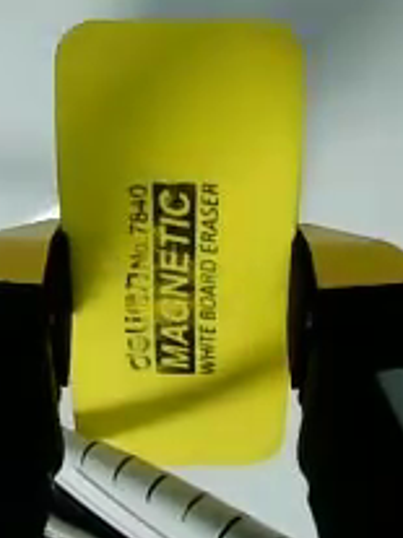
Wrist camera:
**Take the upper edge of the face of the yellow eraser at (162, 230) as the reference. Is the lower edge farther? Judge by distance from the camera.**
Yes

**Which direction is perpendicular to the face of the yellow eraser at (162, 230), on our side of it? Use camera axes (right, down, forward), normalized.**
[0.03, 0.40, -0.92]

